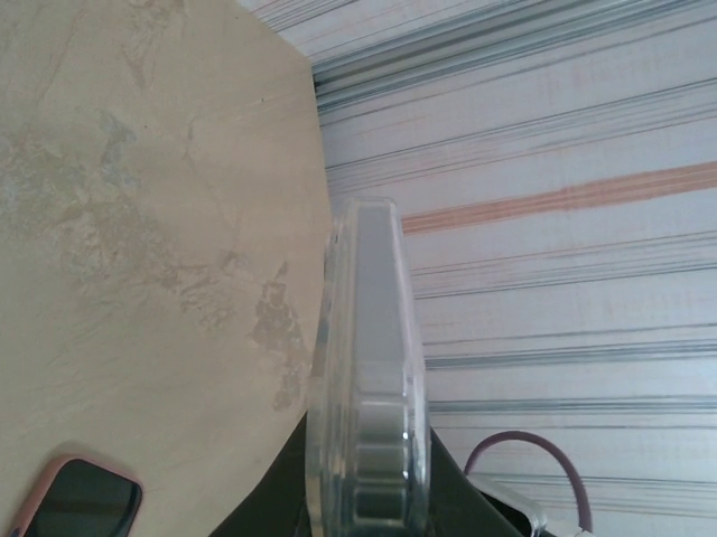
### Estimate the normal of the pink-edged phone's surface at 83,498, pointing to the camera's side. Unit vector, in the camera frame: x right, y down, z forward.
(0.92, -0.12, -0.36)

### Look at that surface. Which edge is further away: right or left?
right

